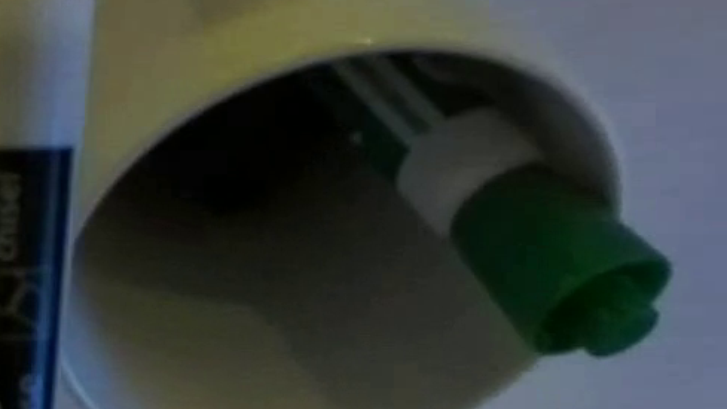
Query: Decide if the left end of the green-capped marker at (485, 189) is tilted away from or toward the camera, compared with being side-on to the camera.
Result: Away.
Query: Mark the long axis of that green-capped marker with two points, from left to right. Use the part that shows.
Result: (340, 47) and (640, 341)
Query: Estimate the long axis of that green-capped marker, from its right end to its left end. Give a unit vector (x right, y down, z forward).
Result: [-0.54, -0.64, 0.55]
